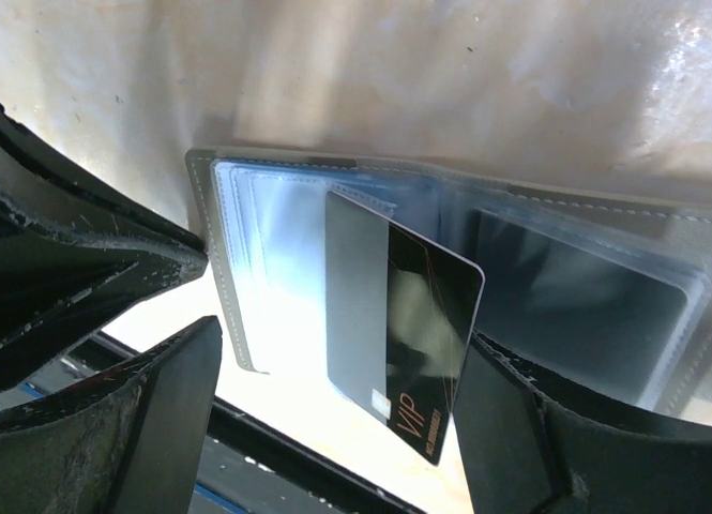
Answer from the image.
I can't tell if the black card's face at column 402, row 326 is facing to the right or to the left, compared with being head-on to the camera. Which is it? To the left.
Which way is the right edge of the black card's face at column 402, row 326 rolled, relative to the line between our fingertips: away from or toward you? Toward me.
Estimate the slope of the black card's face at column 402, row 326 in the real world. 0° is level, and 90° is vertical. 26 deg.
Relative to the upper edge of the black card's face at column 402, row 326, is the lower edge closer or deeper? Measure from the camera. Deeper.
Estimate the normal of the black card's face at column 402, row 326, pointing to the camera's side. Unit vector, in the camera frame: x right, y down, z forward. [-0.69, 0.37, -0.62]
